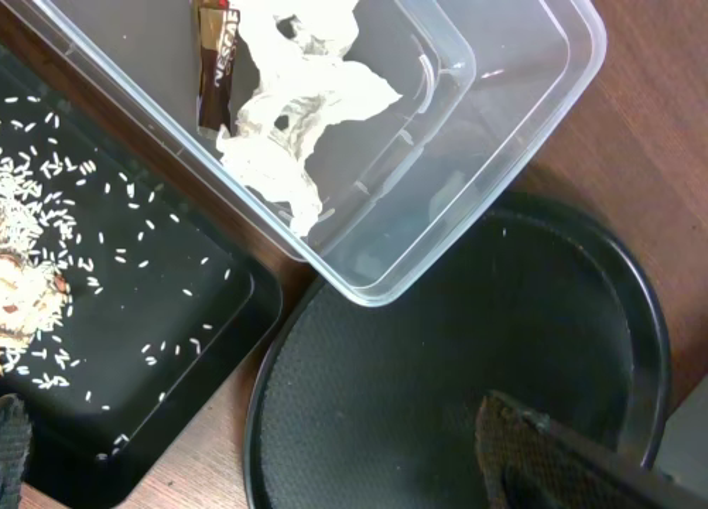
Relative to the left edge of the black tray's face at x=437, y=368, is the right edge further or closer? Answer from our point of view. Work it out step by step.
Normal (right, down, forward): [0.40, 0.14, -0.91]
Result: Further.

